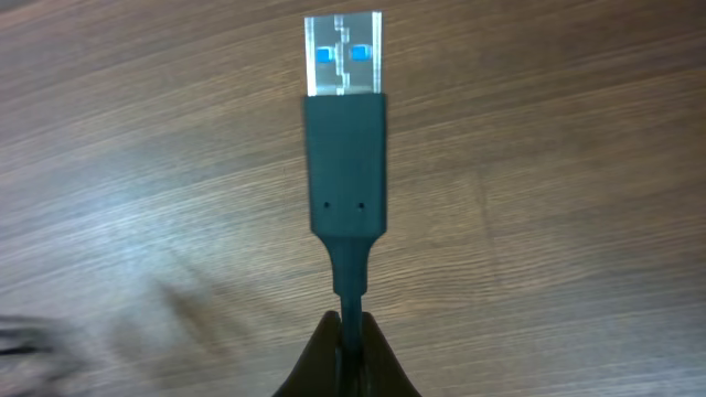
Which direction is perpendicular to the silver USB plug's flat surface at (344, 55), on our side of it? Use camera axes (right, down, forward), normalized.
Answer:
(-0.16, 0.14, -0.98)
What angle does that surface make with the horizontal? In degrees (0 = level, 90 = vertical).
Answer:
14°
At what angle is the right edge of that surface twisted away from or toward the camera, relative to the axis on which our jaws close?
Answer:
toward by 9°
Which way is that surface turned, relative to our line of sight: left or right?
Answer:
left
